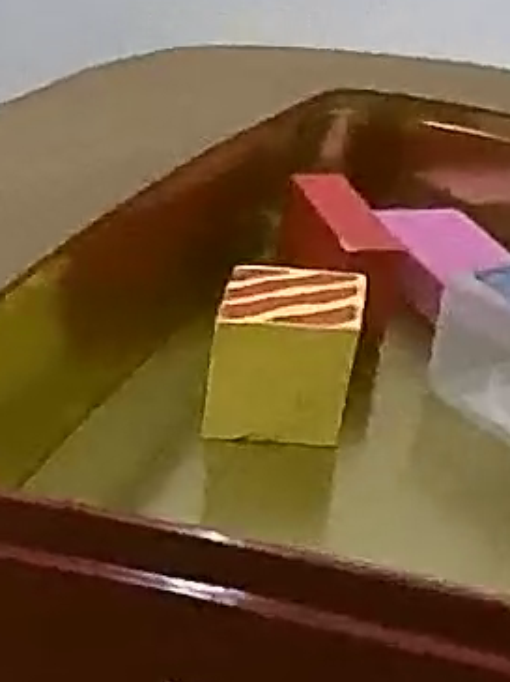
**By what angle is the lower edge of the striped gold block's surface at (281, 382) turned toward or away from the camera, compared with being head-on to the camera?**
away from the camera by 22°

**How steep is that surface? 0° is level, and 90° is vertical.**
83°

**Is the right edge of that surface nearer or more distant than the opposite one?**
nearer

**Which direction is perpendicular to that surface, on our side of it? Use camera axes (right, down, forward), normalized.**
(-0.20, 0.33, -0.92)

